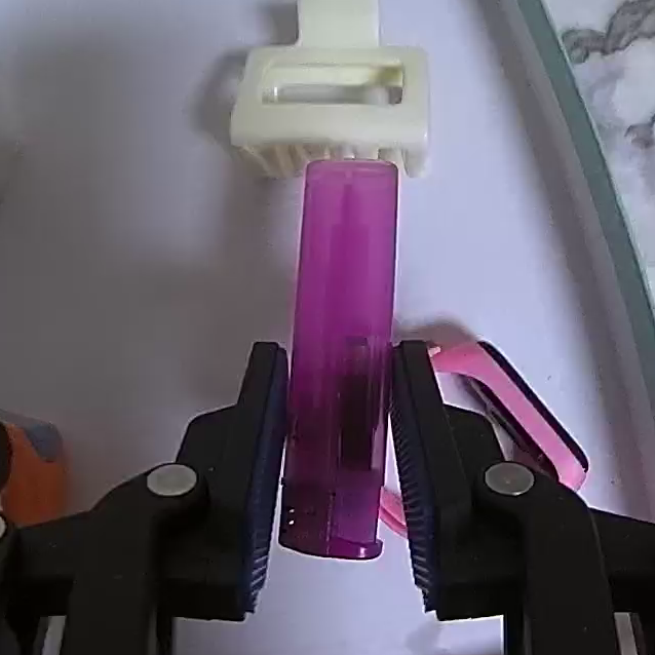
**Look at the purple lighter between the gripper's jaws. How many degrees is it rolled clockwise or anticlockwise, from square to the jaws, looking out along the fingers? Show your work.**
Ends: upper x=359, y=159; lower x=322, y=557
Axis, lower to upper (right, down, forward): [0.09, -1.00, -0.03]
Fingers: [0.00, -0.45, 0.89]
Result: 6 degrees clockwise

